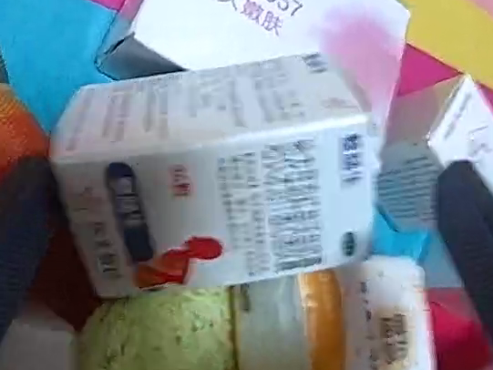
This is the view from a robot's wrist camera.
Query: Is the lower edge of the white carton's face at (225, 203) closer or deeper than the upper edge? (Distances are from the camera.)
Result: deeper
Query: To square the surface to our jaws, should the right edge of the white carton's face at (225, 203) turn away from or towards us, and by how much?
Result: turn it 4° towards us
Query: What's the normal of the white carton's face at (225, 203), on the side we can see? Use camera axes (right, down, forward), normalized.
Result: [0.09, 0.51, -0.86]
